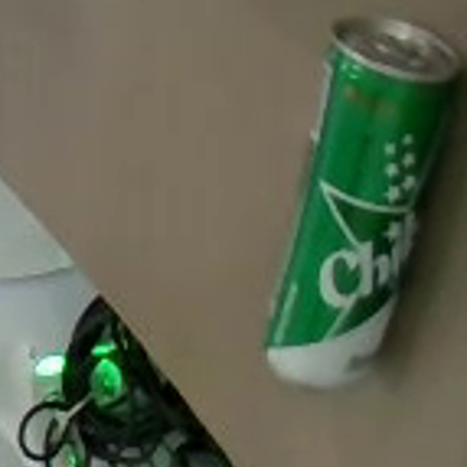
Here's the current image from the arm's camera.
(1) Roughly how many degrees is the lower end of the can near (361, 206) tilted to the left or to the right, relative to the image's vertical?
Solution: To the left by 15 degrees
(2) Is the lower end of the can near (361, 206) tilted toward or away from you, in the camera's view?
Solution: Away from me
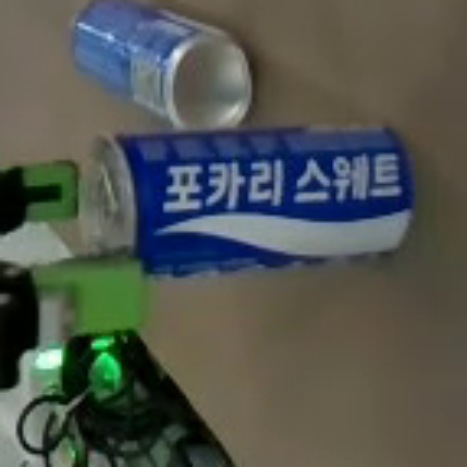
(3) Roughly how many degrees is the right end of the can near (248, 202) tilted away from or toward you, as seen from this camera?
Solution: Away from me by 29 degrees
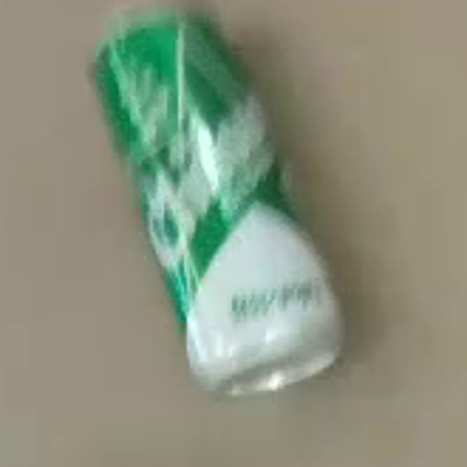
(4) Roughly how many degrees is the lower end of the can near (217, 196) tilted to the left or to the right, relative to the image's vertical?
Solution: To the right by 20 degrees
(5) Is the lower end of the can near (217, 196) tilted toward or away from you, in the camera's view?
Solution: Toward me
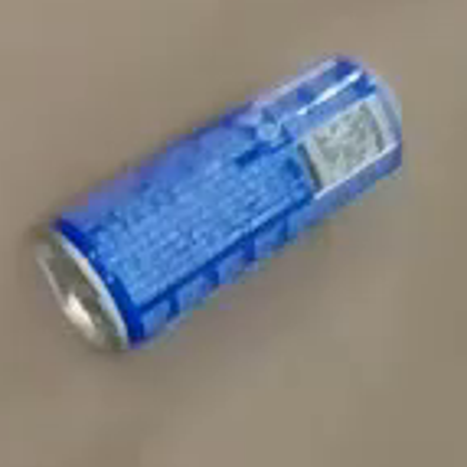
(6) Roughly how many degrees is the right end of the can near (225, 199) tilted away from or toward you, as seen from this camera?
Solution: Away from me by 23 degrees
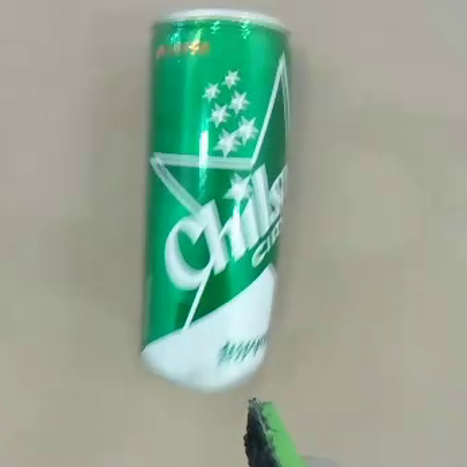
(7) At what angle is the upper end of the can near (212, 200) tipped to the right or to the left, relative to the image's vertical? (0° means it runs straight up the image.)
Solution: To the right by 1 degree
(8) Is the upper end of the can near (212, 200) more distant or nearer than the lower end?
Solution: Nearer
